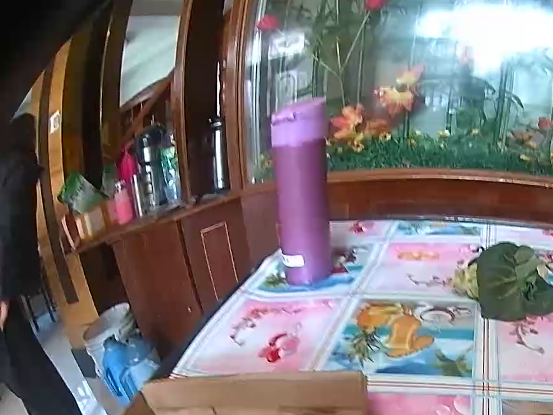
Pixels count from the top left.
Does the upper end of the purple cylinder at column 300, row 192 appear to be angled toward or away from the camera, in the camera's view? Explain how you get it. Ends: upper column 298, row 101; lower column 309, row 284
Axis, lower to upper (right, down, forward): x=-0.16, y=-0.97, z=-0.20
Result: toward
